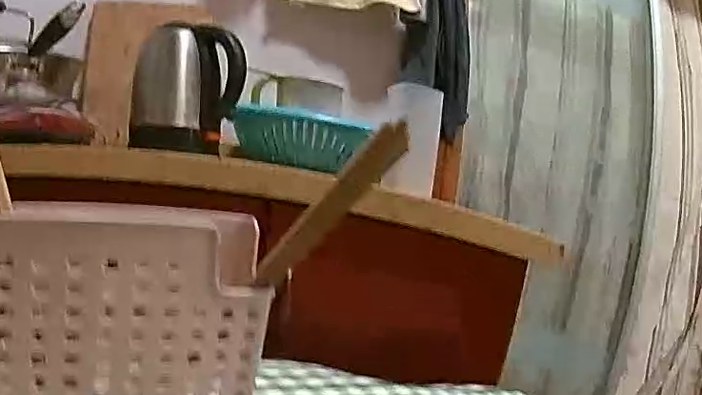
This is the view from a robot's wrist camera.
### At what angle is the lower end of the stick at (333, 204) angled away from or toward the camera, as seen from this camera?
away by 11 degrees

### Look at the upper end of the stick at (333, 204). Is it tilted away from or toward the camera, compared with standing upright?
toward

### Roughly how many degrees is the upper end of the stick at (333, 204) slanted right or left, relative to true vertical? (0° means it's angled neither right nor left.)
right by 33 degrees

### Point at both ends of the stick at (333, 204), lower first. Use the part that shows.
(258, 286) and (406, 123)

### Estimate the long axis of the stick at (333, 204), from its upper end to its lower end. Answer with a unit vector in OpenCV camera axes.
[-0.67, 0.72, 0.16]

